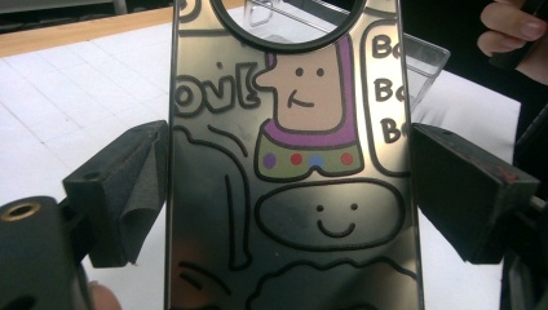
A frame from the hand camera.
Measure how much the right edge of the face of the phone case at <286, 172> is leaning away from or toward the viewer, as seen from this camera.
4 degrees away

